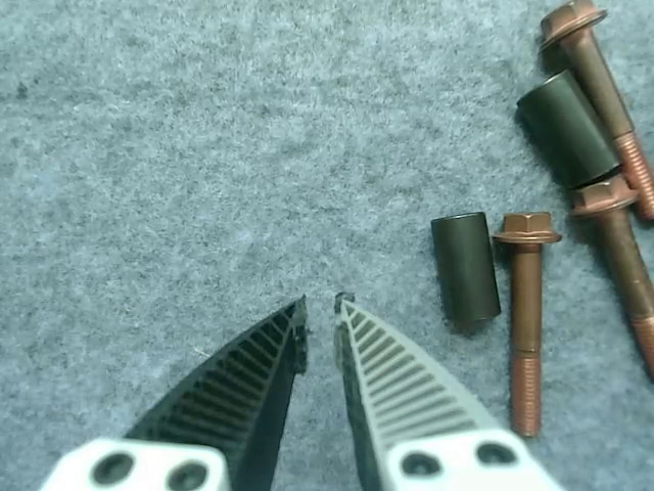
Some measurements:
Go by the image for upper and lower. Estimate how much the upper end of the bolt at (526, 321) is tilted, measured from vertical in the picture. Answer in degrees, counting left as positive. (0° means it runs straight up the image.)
0
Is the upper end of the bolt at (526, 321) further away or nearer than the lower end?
nearer
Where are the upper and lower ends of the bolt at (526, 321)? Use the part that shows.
(525, 213) and (526, 437)
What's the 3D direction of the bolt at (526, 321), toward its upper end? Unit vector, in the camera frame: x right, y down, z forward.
(-0.06, -0.99, -0.12)
